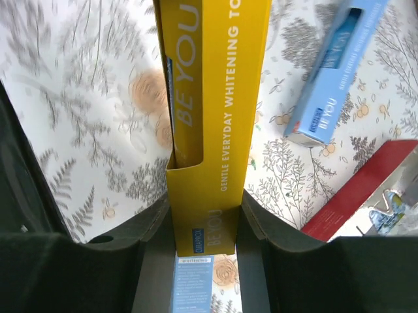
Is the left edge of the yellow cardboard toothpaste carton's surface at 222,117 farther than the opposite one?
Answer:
no
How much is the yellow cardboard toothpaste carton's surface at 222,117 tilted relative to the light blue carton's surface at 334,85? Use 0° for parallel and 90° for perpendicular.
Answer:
39°
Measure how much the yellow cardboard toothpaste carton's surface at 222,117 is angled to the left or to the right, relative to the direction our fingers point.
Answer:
right by 9°
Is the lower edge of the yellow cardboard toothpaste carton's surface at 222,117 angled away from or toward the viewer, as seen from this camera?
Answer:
away
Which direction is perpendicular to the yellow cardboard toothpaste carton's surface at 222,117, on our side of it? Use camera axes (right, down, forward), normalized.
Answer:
(0.14, 0.61, -0.78)
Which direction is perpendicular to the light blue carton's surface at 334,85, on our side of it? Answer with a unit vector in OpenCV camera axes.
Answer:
(0.06, -0.02, -1.00)
